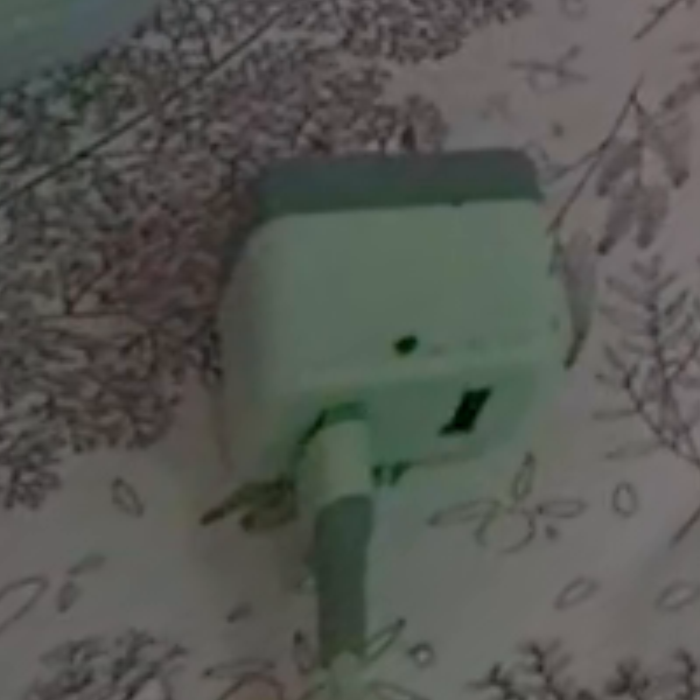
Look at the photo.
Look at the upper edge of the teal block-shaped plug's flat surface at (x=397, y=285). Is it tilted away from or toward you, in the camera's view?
away from me
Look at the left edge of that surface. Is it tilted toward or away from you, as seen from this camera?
toward me
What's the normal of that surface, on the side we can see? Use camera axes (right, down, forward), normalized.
[0.25, -0.58, -0.78]
